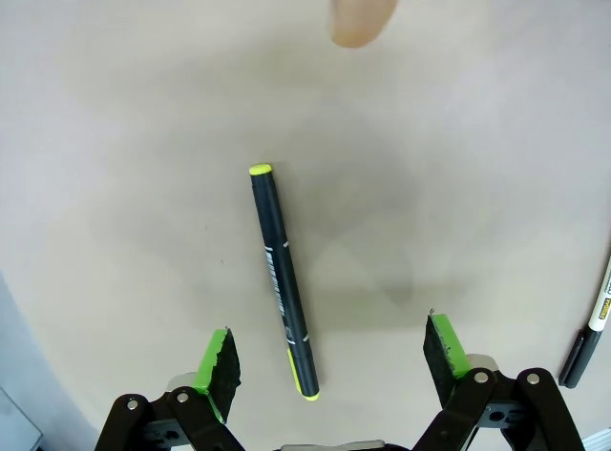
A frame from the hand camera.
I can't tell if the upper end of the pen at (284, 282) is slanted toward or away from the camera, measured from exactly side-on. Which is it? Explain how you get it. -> Ends: upper (259, 164); lower (311, 400)
Axis, lower to upper (right, down, forward): x=-0.16, y=-0.93, z=-0.35
Result: Toward the camera.
